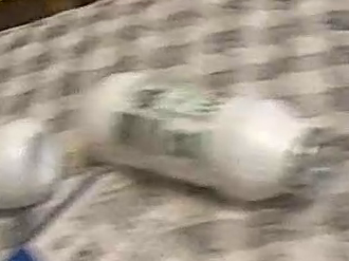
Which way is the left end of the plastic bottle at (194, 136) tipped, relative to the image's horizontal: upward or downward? Up.
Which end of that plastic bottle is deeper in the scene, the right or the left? Left.
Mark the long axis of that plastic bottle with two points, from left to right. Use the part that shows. (81, 108) and (309, 168)
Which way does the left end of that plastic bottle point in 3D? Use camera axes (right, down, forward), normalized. x=-0.77, y=-0.22, z=0.59
